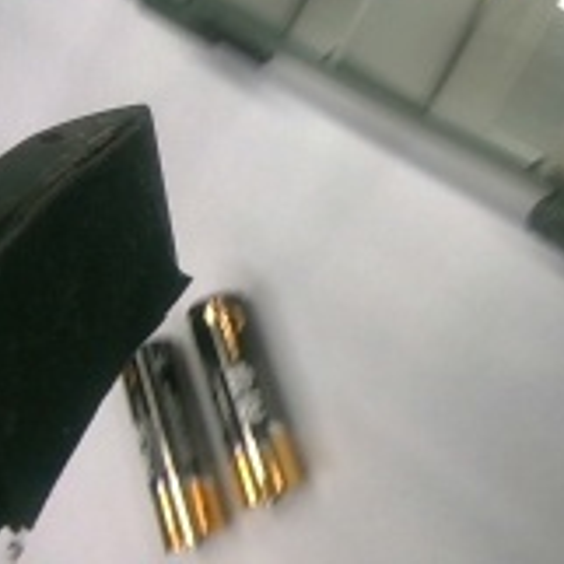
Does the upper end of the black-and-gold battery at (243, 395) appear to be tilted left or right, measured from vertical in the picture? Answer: left
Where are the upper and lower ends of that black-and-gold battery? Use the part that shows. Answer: (213, 296) and (275, 499)
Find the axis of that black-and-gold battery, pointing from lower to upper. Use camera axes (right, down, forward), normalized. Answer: (-0.32, -0.92, 0.24)
